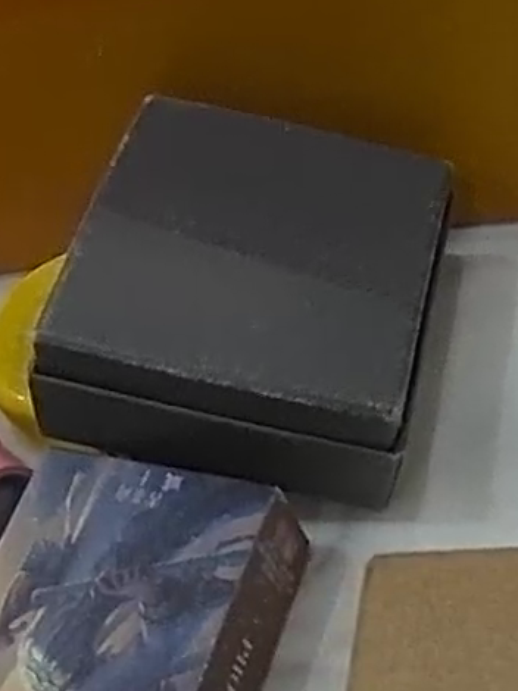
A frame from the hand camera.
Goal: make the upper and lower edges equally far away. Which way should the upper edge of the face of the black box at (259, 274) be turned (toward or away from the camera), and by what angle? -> turn it toward the camera by 39 degrees
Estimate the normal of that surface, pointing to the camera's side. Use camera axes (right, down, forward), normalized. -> x=0.05, y=-0.58, z=-0.81
